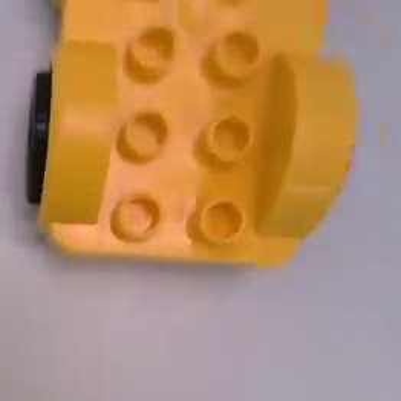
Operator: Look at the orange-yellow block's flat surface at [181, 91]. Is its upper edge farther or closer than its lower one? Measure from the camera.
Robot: farther
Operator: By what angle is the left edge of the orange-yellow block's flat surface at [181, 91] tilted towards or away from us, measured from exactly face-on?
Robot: 15° towards
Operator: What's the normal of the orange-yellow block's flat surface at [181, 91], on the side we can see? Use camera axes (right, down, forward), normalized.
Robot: [0.29, -0.16, -0.94]
